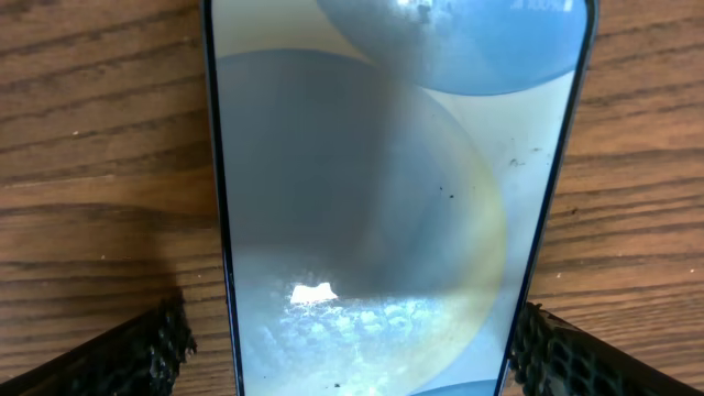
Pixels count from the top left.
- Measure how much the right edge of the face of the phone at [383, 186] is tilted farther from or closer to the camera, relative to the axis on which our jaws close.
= Farther from the camera by 4°
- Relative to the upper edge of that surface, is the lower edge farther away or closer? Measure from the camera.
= Farther away
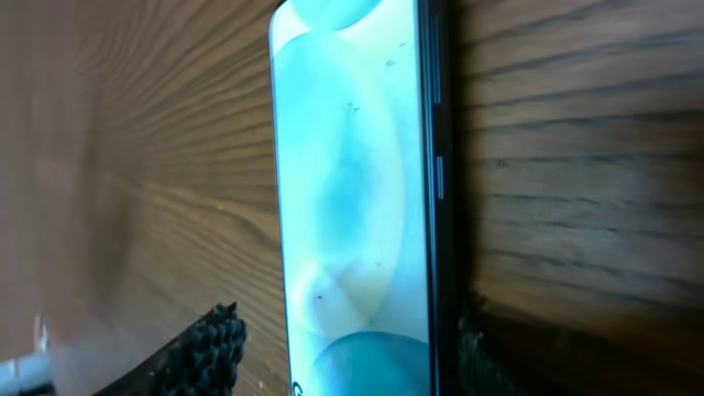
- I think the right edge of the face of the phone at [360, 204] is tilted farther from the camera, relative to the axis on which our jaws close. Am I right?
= No
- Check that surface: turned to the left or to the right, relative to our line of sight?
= To the left
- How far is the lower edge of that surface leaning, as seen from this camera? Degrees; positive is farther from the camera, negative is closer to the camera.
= 7
